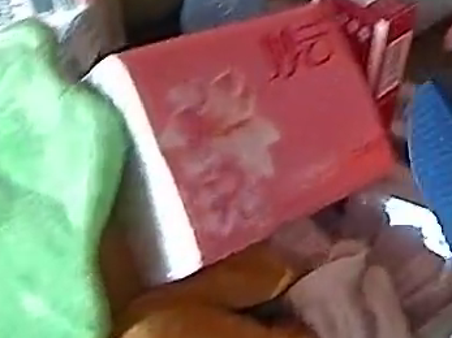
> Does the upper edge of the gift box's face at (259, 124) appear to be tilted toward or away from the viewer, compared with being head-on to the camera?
Away.
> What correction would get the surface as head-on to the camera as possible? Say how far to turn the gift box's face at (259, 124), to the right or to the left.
Turn it 35 degrees left.
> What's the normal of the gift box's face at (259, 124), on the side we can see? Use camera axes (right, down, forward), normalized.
x=0.52, y=-0.24, z=-0.82
